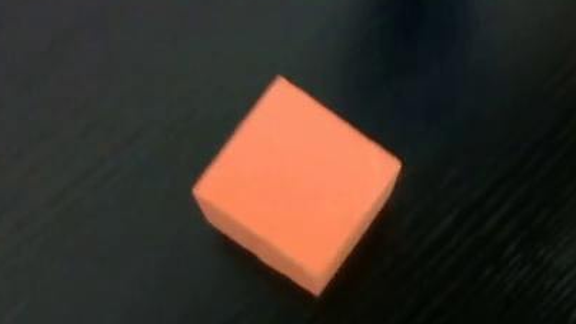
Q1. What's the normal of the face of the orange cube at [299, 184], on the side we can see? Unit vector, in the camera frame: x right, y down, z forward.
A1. x=-0.03, y=-0.40, z=-0.92

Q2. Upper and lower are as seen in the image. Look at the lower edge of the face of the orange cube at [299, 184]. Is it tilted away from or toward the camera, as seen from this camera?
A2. Toward the camera

